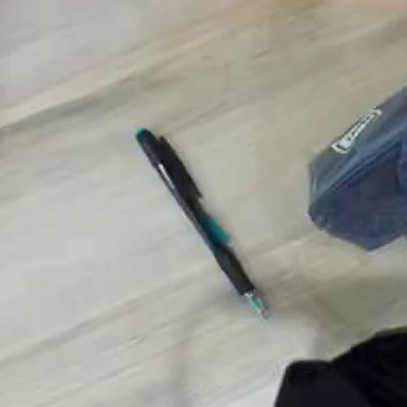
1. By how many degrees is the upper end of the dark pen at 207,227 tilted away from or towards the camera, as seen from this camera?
13° away
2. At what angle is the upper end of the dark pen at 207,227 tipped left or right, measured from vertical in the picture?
32° left
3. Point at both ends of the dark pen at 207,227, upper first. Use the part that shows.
144,127 and 264,318
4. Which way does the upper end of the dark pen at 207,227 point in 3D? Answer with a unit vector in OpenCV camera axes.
[-0.48, -0.84, 0.25]
